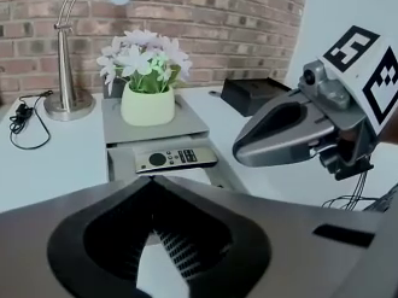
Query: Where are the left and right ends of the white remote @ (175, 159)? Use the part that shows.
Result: (135, 162) and (216, 155)
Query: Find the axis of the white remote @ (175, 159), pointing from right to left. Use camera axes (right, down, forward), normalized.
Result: (-0.93, 0.09, -0.37)
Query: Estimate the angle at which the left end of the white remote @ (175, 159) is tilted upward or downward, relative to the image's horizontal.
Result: Downward by 5 degrees
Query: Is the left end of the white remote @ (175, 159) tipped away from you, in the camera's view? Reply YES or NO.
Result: NO
